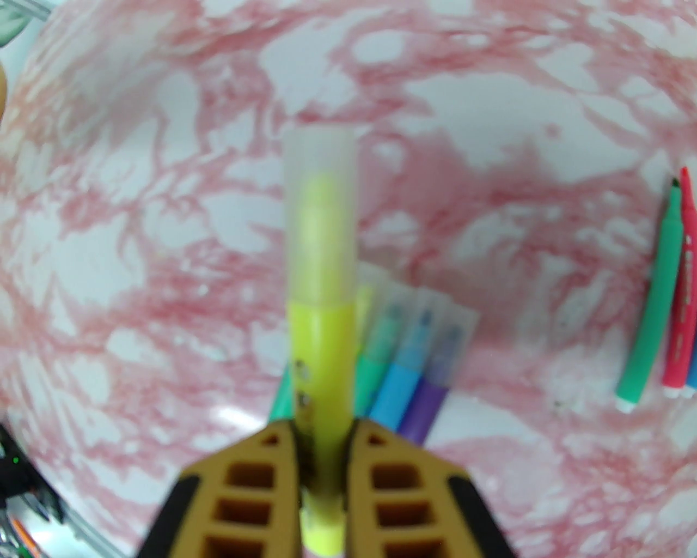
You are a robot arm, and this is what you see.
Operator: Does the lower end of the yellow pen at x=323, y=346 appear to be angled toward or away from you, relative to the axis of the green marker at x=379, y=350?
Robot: away from me
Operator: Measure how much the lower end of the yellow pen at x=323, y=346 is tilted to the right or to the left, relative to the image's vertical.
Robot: 0 degrees
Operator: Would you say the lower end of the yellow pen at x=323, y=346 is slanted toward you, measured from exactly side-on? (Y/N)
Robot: N
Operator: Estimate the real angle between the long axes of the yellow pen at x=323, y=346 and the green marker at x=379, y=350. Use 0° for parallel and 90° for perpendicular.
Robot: 21 degrees
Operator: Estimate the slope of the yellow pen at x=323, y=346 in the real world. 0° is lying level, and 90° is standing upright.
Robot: 14 degrees
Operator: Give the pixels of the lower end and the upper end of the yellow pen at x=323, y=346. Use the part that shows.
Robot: x=322, y=556 and x=324, y=126
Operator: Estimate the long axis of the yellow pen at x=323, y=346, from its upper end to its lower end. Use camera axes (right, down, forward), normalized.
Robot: (-0.02, 0.97, 0.24)
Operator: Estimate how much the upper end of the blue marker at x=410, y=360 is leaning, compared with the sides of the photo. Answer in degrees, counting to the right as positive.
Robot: 24
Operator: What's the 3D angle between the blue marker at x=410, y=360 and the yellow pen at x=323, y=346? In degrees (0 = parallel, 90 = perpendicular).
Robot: 24 degrees
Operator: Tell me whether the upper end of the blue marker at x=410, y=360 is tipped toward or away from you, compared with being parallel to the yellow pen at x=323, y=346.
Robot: away from me
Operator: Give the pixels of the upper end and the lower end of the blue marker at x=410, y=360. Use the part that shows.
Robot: x=438, y=292 and x=379, y=425
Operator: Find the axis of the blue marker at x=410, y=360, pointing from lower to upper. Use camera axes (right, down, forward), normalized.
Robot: (0.37, -0.93, -0.01)
